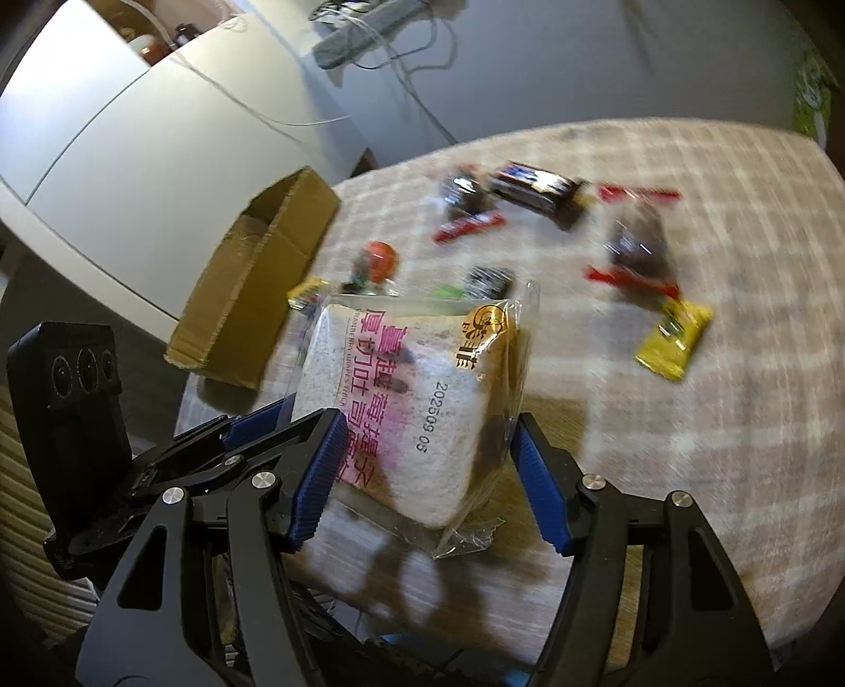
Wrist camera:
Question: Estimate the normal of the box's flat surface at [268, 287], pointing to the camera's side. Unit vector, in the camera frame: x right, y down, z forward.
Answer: x=0.87, y=0.04, z=-0.48

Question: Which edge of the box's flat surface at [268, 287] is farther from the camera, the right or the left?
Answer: right

